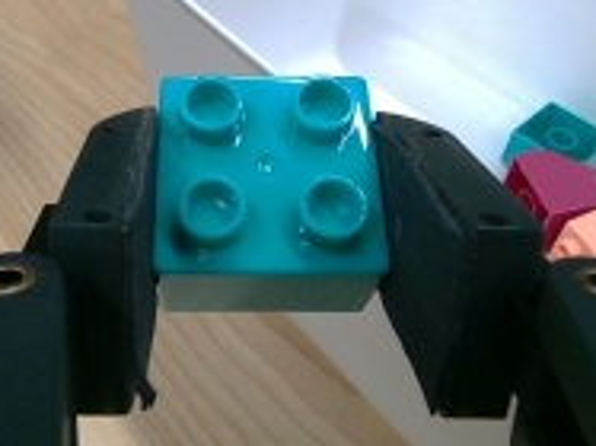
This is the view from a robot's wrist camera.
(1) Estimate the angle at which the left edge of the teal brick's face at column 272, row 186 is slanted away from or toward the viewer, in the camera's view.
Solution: toward the viewer by 4°
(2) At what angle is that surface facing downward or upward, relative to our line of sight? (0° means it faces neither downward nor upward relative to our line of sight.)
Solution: upward by 27°
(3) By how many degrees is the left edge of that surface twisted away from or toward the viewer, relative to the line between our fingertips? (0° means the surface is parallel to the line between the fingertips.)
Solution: away from the viewer by 2°
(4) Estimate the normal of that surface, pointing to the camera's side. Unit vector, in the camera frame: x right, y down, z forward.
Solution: (0.09, -0.41, -0.91)
